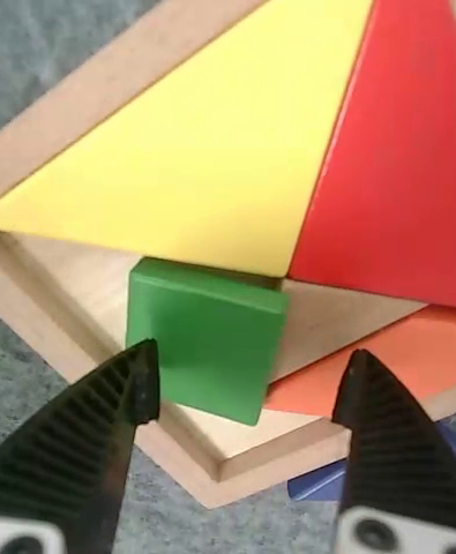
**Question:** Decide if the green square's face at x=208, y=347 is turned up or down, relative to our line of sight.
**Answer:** down

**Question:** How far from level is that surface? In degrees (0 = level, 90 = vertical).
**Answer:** 9°

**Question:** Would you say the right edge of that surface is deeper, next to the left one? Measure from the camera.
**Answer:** no

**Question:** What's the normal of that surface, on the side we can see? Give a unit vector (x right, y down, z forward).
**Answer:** (-0.15, 0.51, -0.85)

